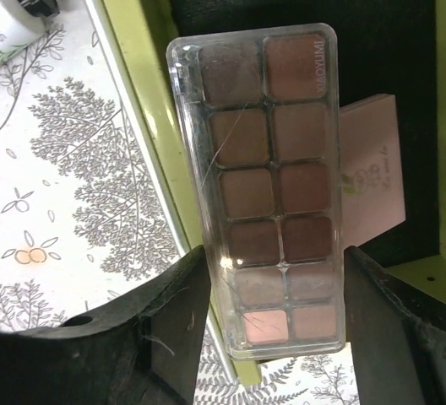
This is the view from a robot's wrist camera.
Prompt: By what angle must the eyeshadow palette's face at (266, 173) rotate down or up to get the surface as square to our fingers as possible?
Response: Turn it 28° down.

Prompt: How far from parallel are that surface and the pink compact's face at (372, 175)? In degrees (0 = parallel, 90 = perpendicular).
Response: 24°.

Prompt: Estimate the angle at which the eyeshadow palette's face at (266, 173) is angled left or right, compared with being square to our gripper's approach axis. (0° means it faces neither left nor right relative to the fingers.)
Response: 1° right.

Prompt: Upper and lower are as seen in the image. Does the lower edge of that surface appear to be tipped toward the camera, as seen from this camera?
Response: No.

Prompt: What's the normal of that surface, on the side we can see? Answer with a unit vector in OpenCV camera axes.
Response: x=-0.13, y=0.37, z=-0.92

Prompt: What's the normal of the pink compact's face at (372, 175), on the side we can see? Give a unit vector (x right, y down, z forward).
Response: x=0.28, y=0.29, z=-0.92

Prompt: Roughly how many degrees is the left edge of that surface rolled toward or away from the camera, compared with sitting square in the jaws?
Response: 25° toward.

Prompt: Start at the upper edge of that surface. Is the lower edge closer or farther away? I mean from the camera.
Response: Farther away.

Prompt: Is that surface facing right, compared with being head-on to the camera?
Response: Yes.

